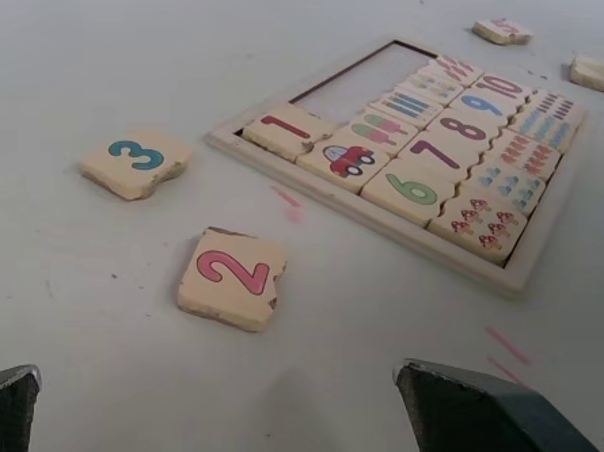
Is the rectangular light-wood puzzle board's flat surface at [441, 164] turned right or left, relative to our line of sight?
right
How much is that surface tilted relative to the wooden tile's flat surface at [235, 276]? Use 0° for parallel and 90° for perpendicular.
0°
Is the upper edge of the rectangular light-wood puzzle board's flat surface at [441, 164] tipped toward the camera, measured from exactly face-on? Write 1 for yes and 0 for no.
0
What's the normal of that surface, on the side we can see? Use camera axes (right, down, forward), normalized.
[0.31, -0.77, -0.56]
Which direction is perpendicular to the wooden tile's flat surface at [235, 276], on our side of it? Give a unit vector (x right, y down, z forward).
[0.30, -0.77, -0.56]
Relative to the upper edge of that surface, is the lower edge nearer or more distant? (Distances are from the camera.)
nearer
